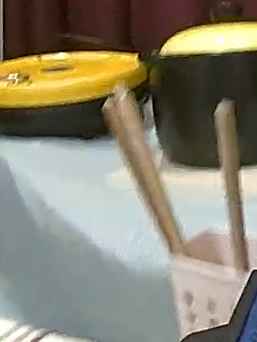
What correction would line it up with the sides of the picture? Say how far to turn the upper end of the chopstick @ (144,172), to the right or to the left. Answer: Turn it right by 23°.
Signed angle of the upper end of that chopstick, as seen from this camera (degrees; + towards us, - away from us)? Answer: 19
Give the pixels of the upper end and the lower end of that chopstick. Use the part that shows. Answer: (112,88) and (180,253)
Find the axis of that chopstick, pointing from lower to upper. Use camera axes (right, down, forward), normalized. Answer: (-0.38, -0.87, -0.31)
